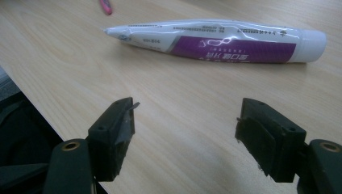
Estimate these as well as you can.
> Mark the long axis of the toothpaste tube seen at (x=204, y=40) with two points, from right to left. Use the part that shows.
(x=324, y=49) and (x=104, y=32)
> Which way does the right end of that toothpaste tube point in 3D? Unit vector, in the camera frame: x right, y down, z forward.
(0.98, 0.12, -0.14)
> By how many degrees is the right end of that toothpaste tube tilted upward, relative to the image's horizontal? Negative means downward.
-4
